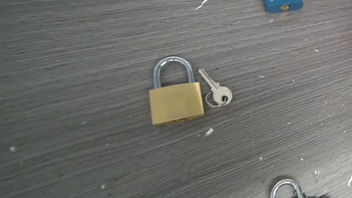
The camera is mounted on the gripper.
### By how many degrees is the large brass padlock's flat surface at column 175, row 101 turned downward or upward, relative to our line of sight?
12 deg up

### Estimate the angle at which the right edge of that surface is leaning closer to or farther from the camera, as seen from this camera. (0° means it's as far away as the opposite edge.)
17 deg closer

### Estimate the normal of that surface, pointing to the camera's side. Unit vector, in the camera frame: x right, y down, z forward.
[-0.28, -0.21, -0.94]

